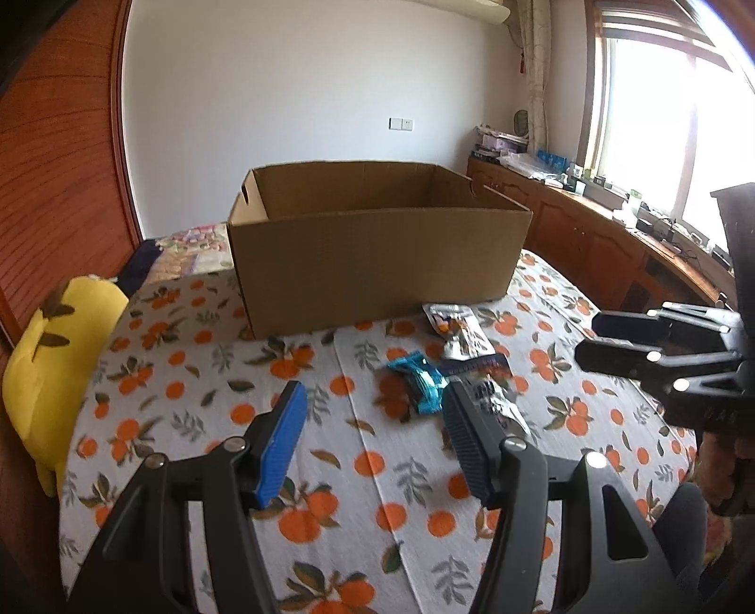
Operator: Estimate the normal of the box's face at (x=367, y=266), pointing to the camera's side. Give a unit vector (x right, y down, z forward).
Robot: [0.32, 0.64, -0.70]
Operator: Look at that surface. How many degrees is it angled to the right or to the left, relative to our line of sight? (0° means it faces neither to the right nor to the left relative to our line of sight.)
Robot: 20 deg right.
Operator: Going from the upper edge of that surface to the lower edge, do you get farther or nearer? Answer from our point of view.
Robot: Farther.
